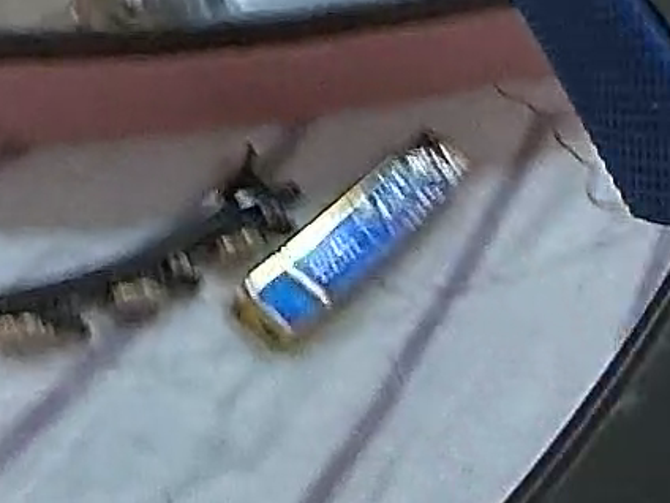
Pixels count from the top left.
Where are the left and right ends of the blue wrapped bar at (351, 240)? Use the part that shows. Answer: (245, 327) and (452, 146)
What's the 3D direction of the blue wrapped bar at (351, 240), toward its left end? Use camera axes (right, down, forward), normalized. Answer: x=-0.64, y=0.60, z=-0.47
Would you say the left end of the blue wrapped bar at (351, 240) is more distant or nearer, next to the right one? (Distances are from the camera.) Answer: nearer
